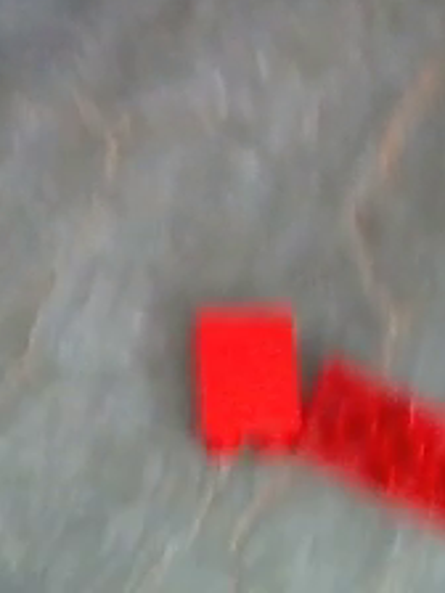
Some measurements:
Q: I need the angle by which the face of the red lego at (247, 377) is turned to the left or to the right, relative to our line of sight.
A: right by 7 deg
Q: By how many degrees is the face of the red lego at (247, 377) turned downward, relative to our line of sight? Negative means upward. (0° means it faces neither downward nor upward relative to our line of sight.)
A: -7
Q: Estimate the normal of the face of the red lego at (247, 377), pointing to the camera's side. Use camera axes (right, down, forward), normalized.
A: [0.11, -0.19, -0.98]
